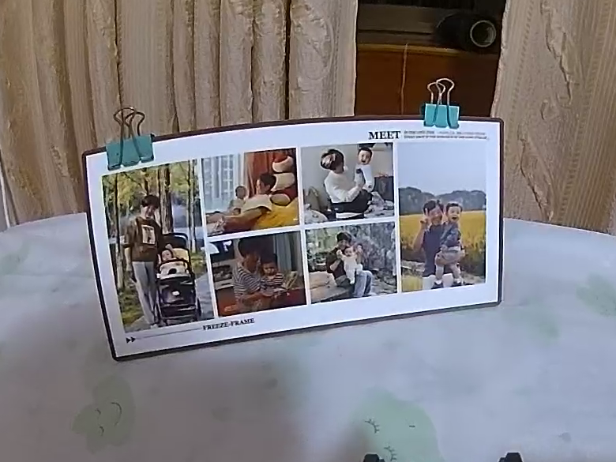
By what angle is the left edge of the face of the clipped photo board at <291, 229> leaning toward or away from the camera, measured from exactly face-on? toward the camera by 5°
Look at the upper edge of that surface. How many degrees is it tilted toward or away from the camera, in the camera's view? toward the camera by 7°
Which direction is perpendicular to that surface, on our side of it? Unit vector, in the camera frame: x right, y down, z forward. x=0.11, y=0.12, z=-0.99
